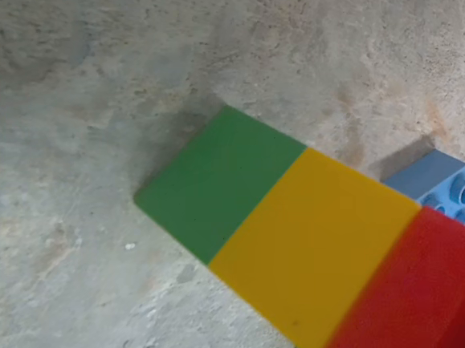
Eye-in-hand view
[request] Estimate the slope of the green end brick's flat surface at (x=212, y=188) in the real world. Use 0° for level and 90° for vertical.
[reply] 90 deg
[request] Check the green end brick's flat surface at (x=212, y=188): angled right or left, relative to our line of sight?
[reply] left
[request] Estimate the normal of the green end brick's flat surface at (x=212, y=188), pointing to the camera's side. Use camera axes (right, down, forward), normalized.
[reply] [-0.62, -0.53, -0.58]
